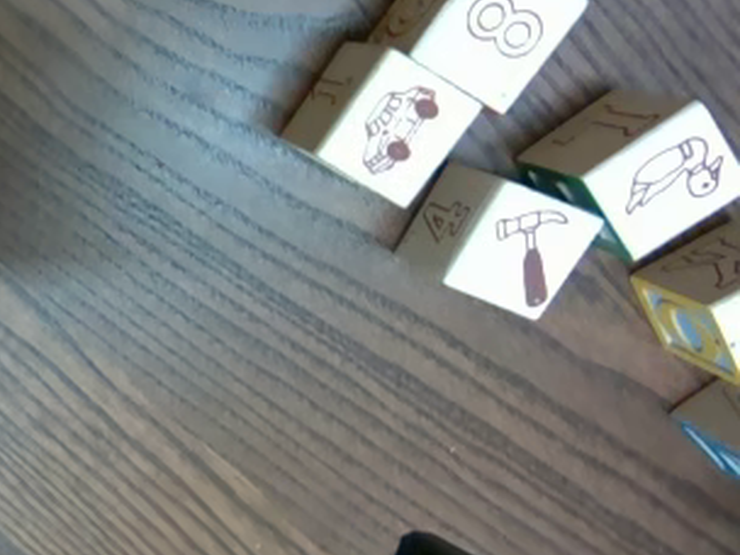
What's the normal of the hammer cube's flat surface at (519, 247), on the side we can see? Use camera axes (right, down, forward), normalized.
[0.37, 0.31, -0.88]

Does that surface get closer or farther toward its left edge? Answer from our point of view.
closer

